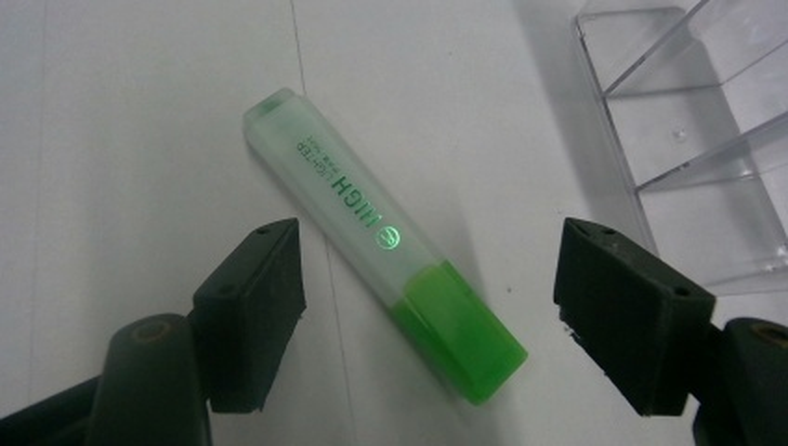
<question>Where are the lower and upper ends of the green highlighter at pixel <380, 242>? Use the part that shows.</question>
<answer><502, 385> and <260, 101></answer>
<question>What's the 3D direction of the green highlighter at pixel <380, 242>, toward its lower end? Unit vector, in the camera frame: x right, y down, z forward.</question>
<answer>x=0.65, y=0.75, z=-0.14</answer>
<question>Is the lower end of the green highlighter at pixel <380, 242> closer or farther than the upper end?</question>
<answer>Closer.</answer>
